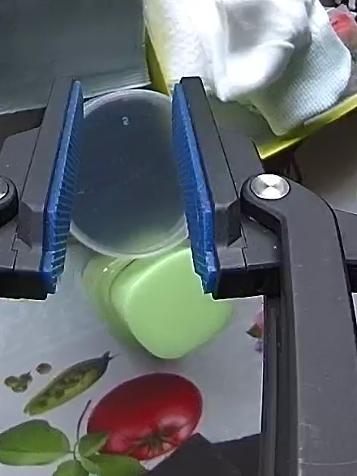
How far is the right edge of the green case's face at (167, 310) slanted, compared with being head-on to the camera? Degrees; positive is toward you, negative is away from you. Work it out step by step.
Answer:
Normal (right, down, forward): [0.44, 0.17, -0.88]
Result: -26
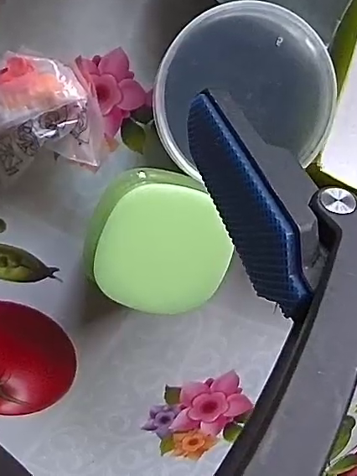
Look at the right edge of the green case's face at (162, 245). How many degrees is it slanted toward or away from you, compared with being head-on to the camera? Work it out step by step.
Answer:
Normal (right, down, forward): [0.14, 0.20, -0.97]
Result: away by 6 degrees
